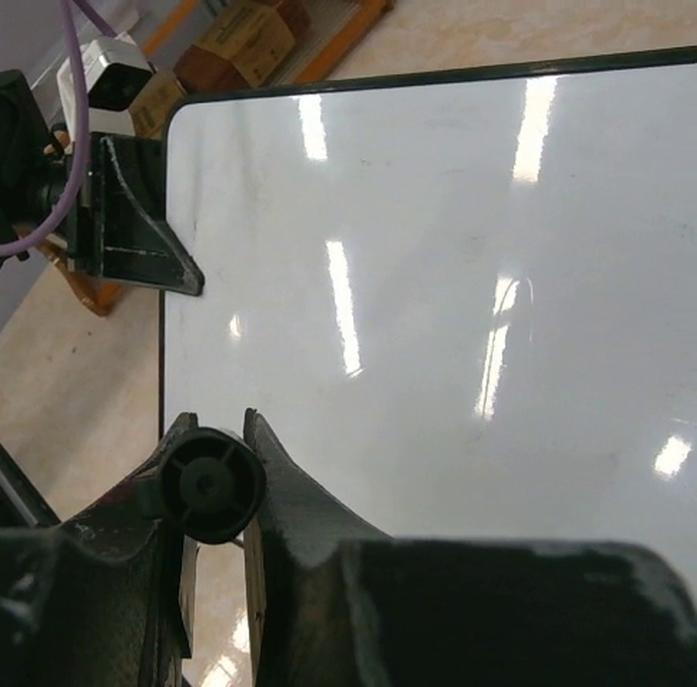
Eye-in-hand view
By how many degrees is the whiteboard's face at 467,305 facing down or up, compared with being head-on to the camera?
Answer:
down by 8 degrees
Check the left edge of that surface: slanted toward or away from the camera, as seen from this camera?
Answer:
away from the camera
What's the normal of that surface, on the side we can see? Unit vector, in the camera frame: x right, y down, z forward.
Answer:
(-0.51, 0.19, -0.84)
